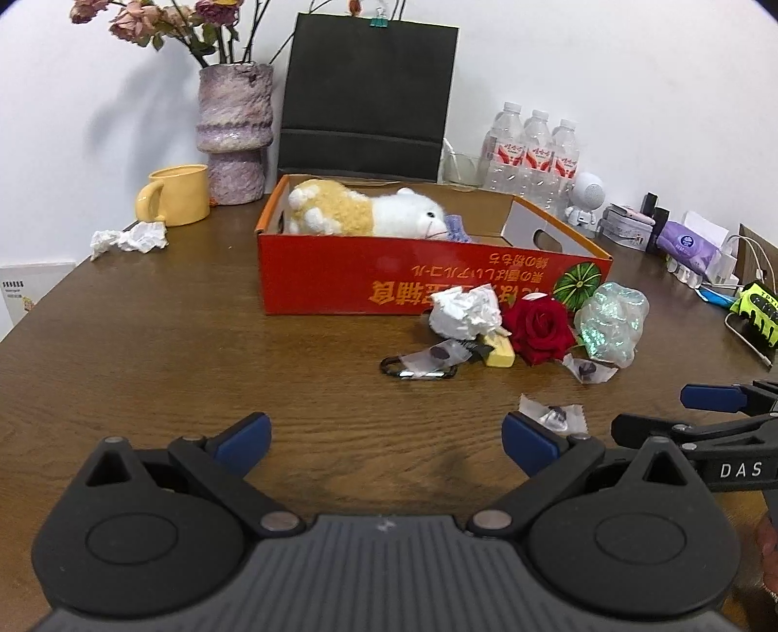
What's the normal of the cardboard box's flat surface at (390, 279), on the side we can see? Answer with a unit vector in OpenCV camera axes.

x=0.16, y=0.59, z=-0.79

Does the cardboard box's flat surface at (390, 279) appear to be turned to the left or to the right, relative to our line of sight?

to the right

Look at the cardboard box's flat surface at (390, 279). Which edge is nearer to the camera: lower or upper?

the upper edge

